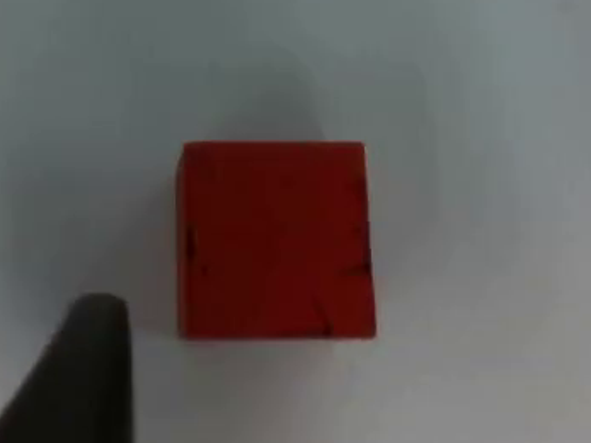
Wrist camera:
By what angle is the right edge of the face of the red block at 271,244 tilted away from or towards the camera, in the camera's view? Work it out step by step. Normal (right, down, forward): (0.10, -0.19, -0.98)
Result: away from the camera by 5°
